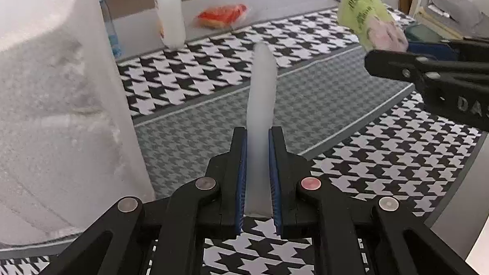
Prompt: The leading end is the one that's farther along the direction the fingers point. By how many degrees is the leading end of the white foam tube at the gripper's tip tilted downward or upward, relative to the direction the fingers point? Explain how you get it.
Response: Ends: upper <264, 43>; lower <255, 217>
Axis, lower to upper (right, down, forward): (0.08, -0.90, 0.42)
Fingers: (0.03, -0.51, 0.86)
Result: 34 deg up

